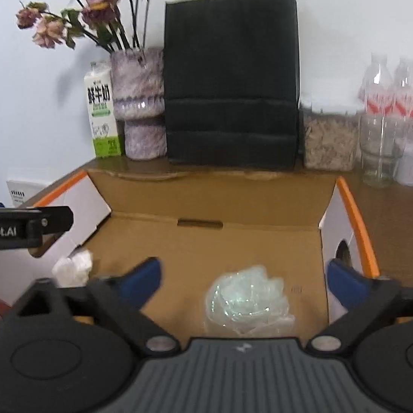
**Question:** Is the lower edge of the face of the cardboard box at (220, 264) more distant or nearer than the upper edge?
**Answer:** nearer

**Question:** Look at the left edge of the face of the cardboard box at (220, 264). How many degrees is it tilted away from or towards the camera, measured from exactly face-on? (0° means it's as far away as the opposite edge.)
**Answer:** 7 degrees away

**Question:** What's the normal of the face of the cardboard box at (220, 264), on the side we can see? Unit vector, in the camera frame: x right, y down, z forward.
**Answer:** x=-0.10, y=-0.86, z=-0.50

